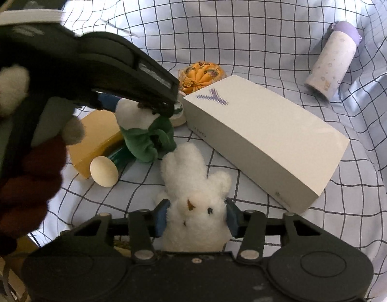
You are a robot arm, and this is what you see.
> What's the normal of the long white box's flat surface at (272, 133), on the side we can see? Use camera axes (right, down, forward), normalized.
[-0.13, -0.64, -0.76]
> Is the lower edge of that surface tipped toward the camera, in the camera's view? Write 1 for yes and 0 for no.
1
